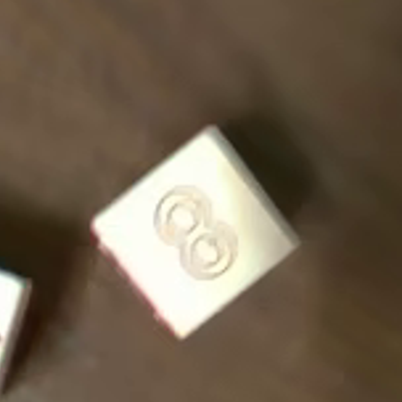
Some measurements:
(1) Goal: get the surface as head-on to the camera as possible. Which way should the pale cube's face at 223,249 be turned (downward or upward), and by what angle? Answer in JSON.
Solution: {"turn": "down", "degrees": 2}
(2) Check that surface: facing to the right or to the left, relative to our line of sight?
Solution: Right.
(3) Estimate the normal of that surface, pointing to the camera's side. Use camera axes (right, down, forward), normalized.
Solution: x=0.12, y=-0.09, z=-0.99
